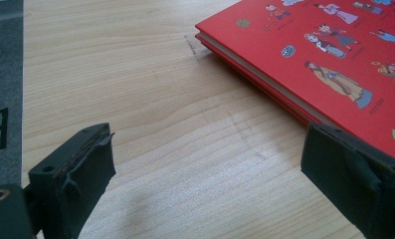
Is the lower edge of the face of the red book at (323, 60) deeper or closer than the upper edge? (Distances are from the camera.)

Closer

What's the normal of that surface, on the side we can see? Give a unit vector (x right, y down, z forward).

(0.05, -0.53, -0.84)

